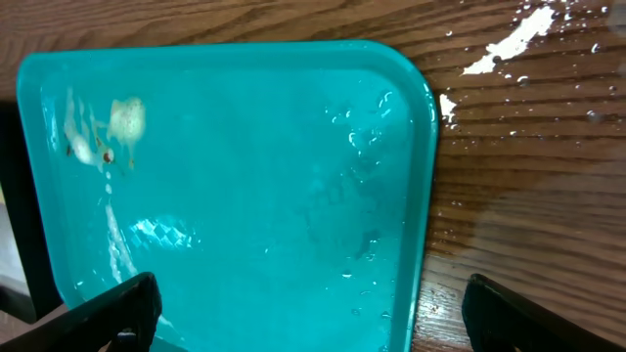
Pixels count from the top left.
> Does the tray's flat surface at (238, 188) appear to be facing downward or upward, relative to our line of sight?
Down
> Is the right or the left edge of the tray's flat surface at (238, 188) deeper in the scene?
Left
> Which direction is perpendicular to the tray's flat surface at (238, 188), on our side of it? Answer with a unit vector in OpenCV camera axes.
x=-0.43, y=0.20, z=-0.88
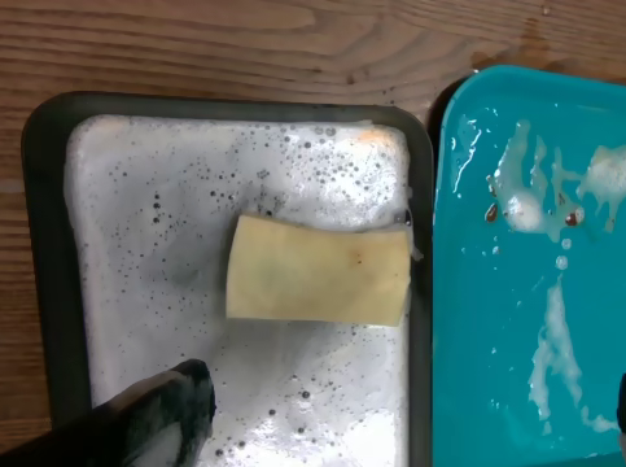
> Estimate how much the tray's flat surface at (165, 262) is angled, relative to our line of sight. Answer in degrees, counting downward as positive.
10
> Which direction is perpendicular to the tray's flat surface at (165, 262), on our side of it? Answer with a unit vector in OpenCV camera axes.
x=0.07, y=0.11, z=-0.99
